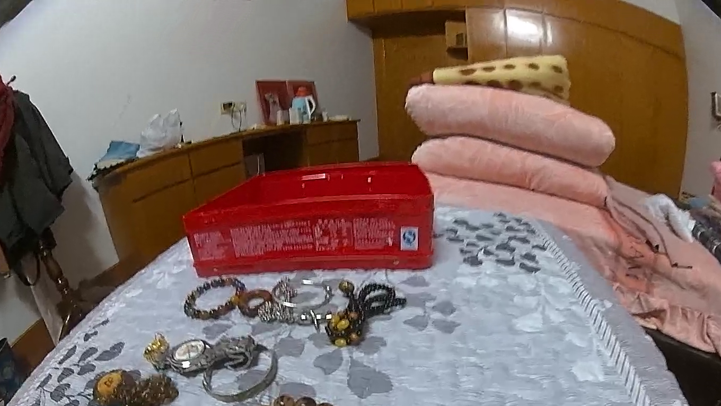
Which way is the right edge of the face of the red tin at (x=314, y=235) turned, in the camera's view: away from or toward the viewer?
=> Toward
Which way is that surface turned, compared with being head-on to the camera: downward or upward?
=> Down
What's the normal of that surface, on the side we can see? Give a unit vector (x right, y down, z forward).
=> (-0.10, 0.23, -0.97)
